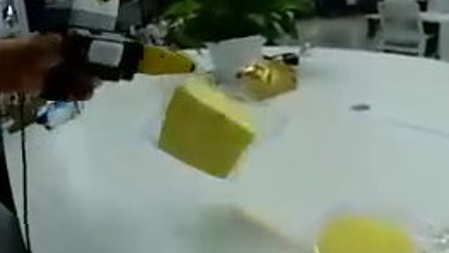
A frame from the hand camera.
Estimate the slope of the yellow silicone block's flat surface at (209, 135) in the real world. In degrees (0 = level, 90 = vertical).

78 degrees

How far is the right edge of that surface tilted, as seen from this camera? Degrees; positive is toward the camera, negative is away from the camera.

23

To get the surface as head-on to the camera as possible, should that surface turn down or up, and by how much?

Turn it up by 12 degrees

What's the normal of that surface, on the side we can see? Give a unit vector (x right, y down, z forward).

[-0.35, 0.16, -0.92]

